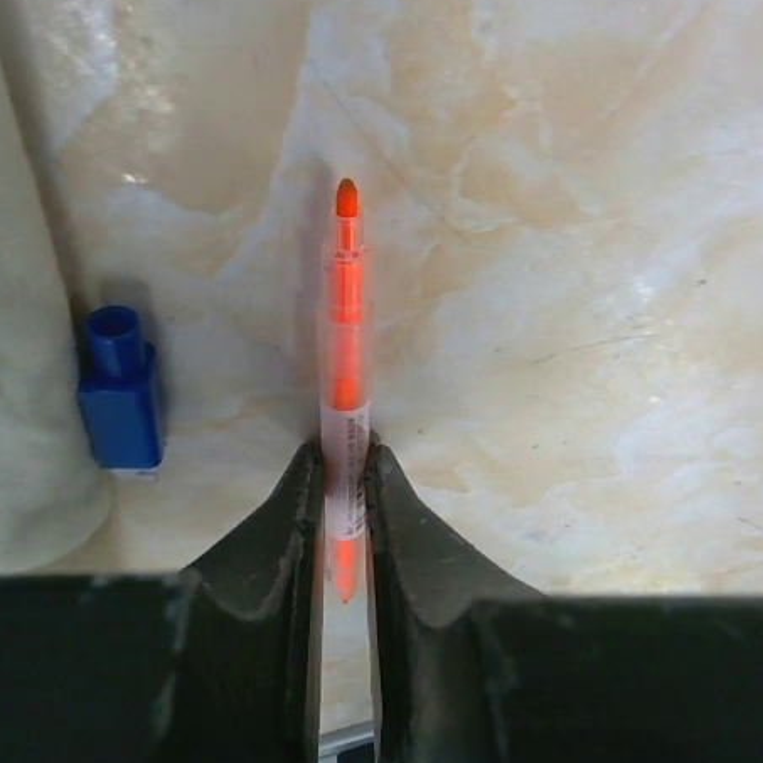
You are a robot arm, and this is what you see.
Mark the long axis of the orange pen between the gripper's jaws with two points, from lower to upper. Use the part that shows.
(345, 602) and (343, 179)
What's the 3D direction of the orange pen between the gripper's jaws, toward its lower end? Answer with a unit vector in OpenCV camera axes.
[-0.04, 0.73, 0.68]
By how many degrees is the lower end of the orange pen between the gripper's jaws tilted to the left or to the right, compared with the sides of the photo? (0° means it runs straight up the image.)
0 deg
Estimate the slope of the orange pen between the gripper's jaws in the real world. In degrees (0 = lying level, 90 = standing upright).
3 deg
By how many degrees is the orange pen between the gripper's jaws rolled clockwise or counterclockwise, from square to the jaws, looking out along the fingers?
clockwise by 1 deg
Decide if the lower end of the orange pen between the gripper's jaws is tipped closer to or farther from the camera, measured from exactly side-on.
farther from the camera
